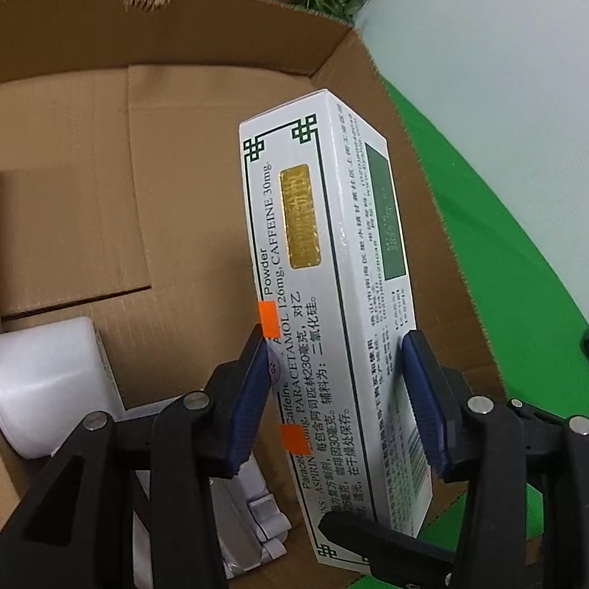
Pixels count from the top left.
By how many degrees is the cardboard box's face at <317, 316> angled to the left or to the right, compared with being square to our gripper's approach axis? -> left by 24 degrees
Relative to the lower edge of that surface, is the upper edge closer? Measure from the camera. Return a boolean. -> true
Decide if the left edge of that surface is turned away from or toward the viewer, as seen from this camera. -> away
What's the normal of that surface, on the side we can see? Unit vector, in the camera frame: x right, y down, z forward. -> [-0.49, 0.11, -0.87]
